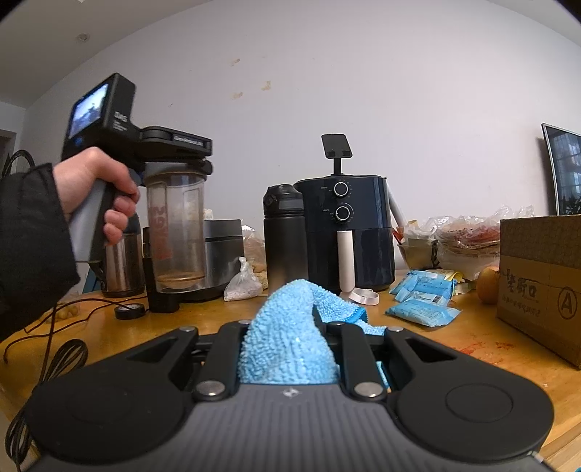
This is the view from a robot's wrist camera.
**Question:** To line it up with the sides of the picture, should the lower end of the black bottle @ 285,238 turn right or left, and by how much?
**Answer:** turn it 4 deg left

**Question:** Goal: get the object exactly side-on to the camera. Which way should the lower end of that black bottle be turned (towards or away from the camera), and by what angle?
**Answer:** turn it 4 deg towards the camera

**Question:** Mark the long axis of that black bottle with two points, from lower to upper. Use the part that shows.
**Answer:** 288,291 and 281,184

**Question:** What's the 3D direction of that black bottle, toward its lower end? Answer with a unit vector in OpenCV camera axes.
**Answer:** x=0.06, y=1.00, z=0.07

